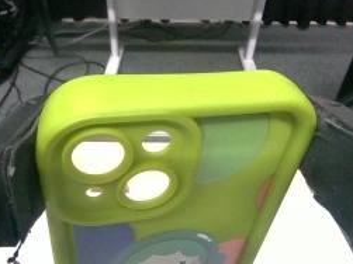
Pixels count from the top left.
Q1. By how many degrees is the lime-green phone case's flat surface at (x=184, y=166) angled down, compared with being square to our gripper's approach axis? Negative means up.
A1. 10

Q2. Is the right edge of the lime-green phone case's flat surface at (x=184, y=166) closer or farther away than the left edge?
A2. farther away

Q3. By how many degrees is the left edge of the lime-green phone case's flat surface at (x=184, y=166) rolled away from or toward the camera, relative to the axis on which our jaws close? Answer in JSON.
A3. {"direction": "toward", "degrees": 9}

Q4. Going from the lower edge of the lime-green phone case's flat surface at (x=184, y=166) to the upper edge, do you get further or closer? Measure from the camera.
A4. closer

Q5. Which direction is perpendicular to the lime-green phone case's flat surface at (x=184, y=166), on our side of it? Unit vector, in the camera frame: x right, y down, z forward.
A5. x=0.25, y=0.57, z=-0.78

